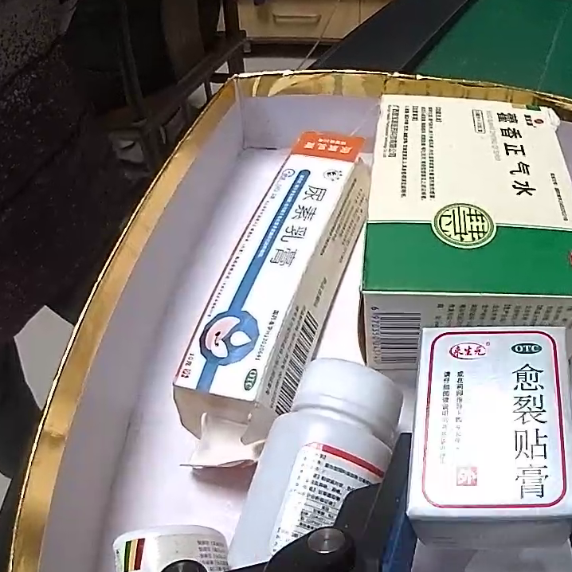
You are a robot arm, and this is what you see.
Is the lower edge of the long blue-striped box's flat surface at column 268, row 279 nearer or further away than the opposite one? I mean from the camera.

nearer

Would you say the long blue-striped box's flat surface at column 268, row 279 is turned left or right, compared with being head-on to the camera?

left

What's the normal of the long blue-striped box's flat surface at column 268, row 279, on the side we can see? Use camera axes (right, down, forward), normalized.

(-0.22, -0.63, -0.74)

